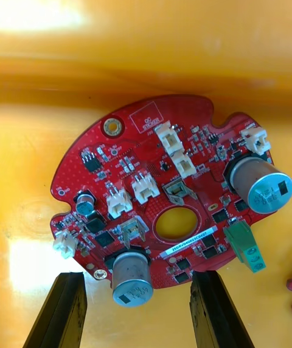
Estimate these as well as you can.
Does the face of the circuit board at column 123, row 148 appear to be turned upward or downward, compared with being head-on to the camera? Down
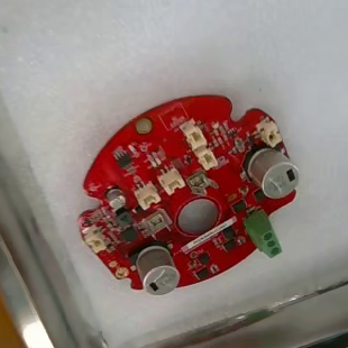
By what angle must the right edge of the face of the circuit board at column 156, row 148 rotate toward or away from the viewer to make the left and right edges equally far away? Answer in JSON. {"turn": "toward", "degrees": 17}
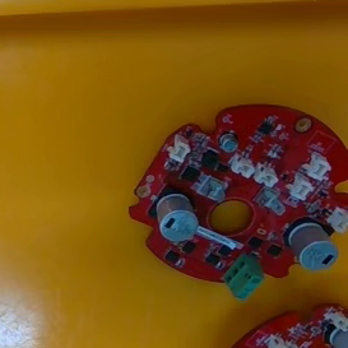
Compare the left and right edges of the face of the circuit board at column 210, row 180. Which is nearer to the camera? Left
